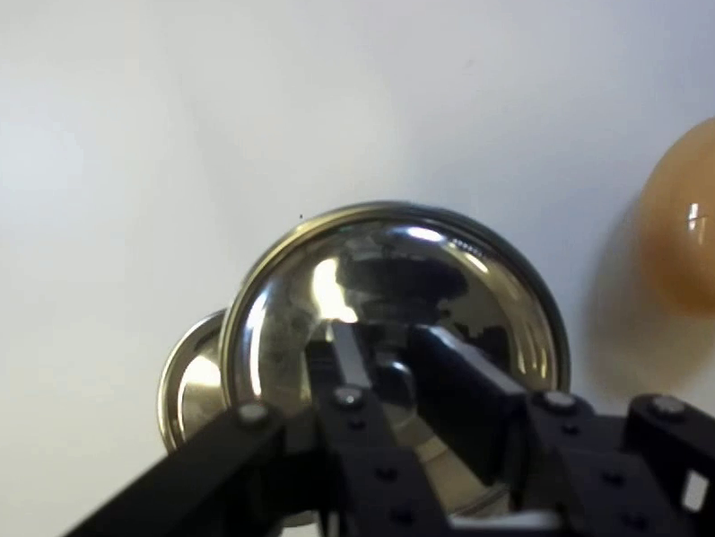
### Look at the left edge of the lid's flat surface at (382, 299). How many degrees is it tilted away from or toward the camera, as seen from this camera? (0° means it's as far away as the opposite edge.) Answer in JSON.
{"direction": "away", "degrees": 1}

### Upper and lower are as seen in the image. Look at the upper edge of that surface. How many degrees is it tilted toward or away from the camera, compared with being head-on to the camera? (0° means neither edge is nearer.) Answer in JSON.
{"direction": "toward", "degrees": 8}

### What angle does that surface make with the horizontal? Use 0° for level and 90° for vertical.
8°

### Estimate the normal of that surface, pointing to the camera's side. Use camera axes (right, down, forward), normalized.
x=-0.05, y=0.09, z=-0.99

